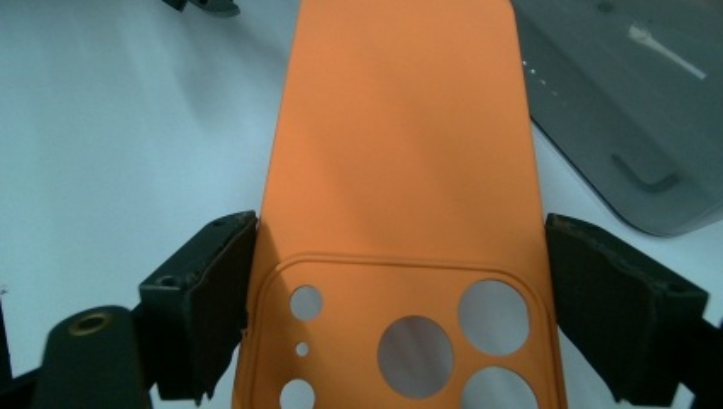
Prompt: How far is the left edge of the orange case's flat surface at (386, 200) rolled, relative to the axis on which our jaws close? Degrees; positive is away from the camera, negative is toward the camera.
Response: 1

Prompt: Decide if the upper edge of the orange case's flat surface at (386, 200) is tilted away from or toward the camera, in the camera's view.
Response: Away from the camera.

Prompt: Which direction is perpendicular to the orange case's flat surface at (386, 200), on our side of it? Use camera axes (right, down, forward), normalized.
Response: [0.00, -0.37, -0.93]

